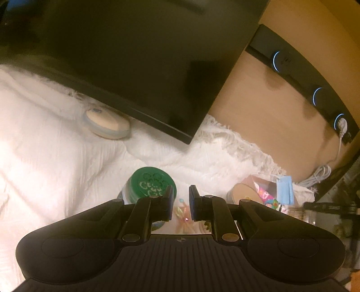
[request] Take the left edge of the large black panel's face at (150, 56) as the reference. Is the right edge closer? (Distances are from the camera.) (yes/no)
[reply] Yes
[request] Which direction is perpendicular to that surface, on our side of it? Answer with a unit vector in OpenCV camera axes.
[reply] [-0.14, 0.49, -0.86]
